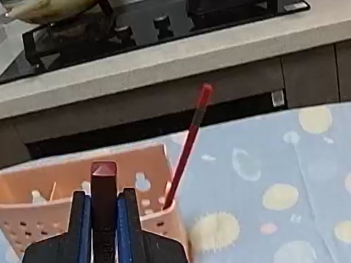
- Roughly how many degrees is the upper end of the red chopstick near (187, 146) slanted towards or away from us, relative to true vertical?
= away by 7 degrees
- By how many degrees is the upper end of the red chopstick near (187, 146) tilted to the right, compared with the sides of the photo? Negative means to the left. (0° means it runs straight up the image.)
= 20
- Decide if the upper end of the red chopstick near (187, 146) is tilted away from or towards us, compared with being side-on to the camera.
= towards
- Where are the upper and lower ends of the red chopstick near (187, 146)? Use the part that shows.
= (209, 83) and (164, 209)
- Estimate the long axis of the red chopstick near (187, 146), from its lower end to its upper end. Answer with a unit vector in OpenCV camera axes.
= (0.30, -0.89, -0.35)
